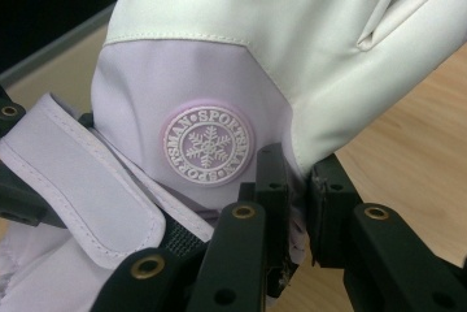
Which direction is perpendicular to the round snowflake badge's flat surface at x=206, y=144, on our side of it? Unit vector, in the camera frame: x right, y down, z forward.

x=0.09, y=0.44, z=-0.89

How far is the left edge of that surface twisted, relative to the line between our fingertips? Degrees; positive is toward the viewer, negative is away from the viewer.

11

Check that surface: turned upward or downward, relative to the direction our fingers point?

Down.

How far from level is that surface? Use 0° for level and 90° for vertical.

61 deg.

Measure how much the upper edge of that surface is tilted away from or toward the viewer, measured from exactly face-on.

Toward by 24 deg.

